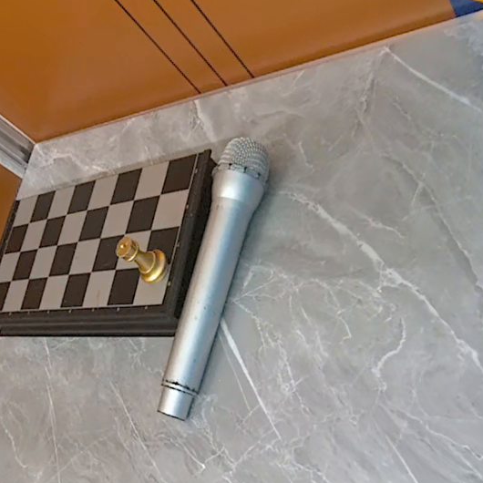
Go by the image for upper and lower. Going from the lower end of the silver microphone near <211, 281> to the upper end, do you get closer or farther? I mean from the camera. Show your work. Ends: upper <253, 140>; lower <170, 416>
Axis, lower to upper (right, down, forward): [0.29, -0.92, 0.27]
Result: Farther.
